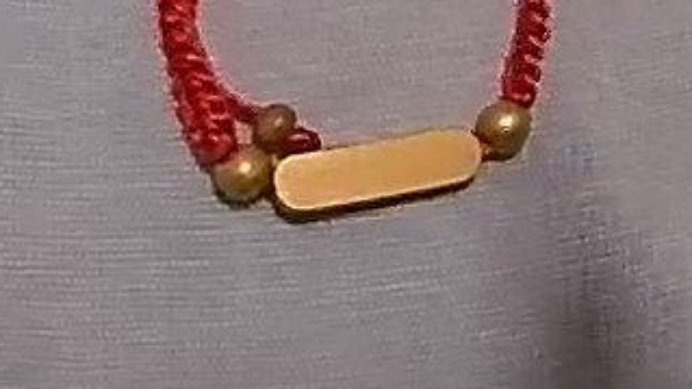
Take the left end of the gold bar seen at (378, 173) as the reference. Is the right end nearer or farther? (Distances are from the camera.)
farther

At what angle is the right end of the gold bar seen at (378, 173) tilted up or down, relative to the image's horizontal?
10 degrees up

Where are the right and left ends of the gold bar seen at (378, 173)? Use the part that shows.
(483, 153) and (272, 190)

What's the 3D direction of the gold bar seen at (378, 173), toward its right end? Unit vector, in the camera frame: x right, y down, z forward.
x=0.97, y=-0.16, z=0.18

